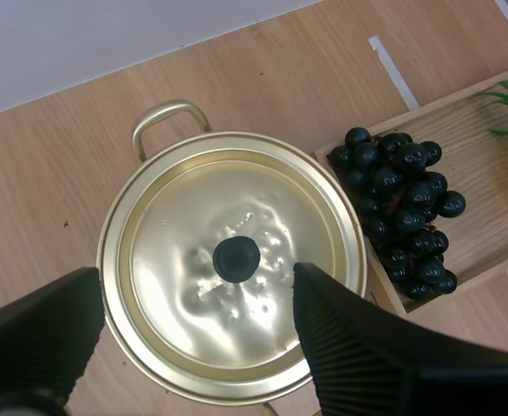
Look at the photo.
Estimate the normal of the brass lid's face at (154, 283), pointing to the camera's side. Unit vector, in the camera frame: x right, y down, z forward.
(0.13, -0.20, -0.97)
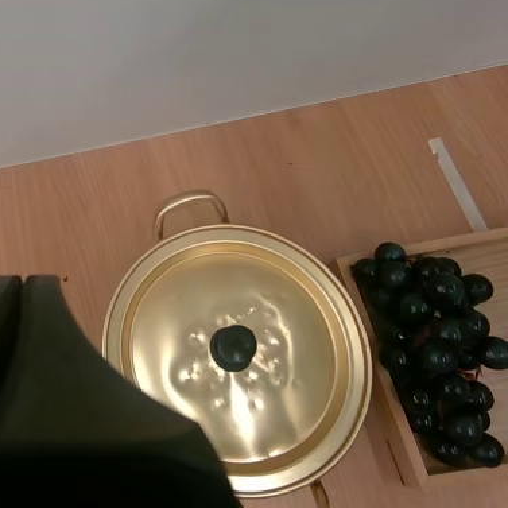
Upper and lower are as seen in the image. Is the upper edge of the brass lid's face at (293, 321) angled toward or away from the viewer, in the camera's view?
away
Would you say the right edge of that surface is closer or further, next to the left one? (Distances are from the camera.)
further
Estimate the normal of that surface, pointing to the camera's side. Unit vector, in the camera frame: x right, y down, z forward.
(0.15, -0.29, -0.95)
